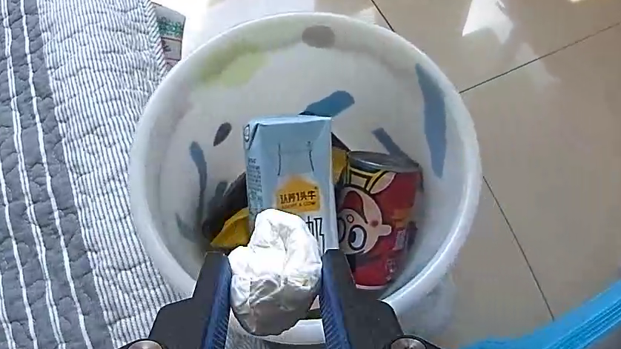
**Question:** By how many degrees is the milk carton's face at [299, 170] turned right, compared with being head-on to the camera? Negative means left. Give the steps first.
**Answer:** Normal (right, down, forward): [0.37, 0.03, -0.93]
Result: 20

